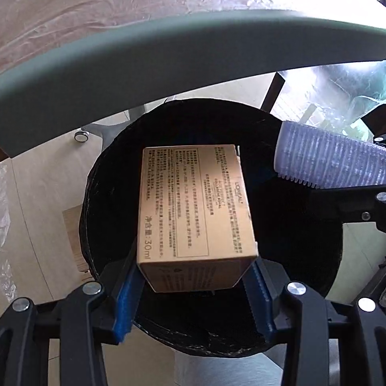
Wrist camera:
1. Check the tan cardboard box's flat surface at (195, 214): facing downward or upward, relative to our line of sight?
Upward.
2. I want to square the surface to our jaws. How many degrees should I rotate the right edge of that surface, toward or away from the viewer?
0 deg.
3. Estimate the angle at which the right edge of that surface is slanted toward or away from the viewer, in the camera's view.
Away from the viewer by 2 deg.
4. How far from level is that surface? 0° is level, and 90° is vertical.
13 deg.
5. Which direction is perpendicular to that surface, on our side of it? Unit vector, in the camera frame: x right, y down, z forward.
x=0.02, y=-0.56, z=-0.83
